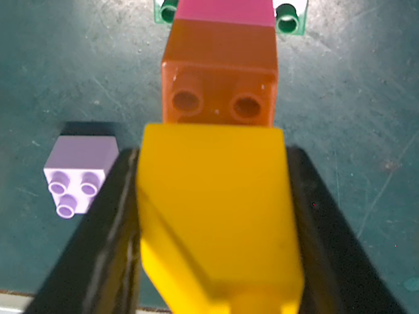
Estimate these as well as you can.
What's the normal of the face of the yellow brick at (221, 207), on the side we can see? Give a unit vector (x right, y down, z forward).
(0.00, -0.49, -0.87)

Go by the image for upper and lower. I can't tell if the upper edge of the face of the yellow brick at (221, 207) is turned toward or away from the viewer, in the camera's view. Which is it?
away

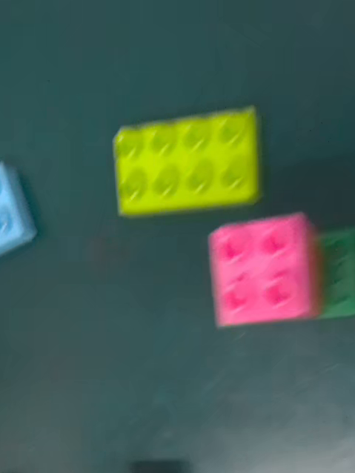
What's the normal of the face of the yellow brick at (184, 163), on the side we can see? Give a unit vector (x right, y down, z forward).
(-0.40, -0.16, -0.90)

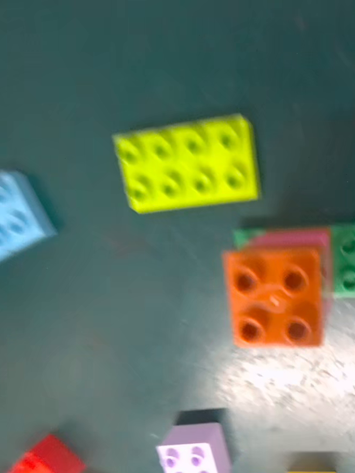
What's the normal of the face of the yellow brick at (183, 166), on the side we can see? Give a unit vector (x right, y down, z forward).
(-0.42, 0.07, -0.91)

